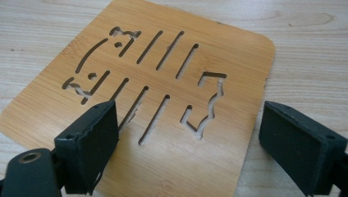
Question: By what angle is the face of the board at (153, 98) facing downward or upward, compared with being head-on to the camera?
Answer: upward by 29 degrees

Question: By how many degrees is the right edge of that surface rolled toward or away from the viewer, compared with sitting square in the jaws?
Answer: toward the viewer by 1 degree

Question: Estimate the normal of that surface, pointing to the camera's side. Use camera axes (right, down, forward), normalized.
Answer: [-0.01, -0.48, -0.88]

